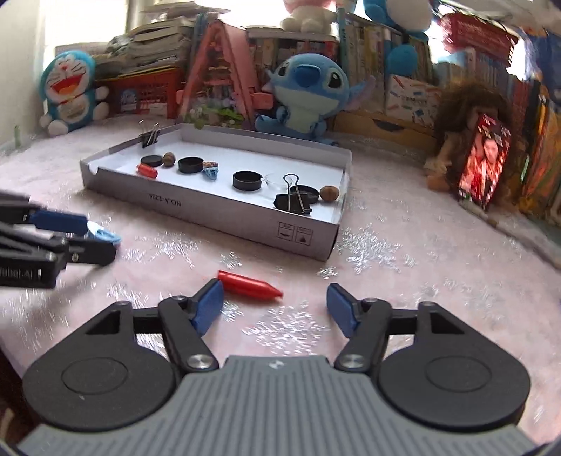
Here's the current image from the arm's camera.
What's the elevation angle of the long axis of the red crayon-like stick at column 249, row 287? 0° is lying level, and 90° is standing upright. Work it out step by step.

Ends: right column 282, row 295; left column 216, row 277
Axis, left to right (right, down, forward): [0.97, 0.25, 0.00]
Up: [0.11, -0.82, -0.56]
Result: 6°

